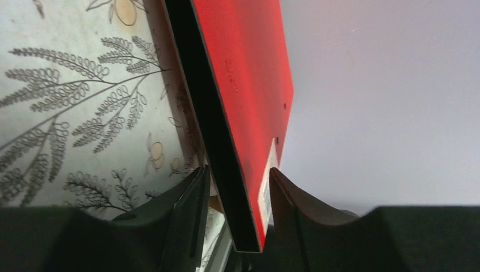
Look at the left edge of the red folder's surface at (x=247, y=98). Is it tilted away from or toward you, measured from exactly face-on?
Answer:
Toward me.
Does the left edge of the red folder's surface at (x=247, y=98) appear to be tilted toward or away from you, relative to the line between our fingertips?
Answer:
Toward me.
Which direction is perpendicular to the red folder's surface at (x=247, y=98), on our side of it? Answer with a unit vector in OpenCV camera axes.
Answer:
[0.94, -0.08, -0.33]
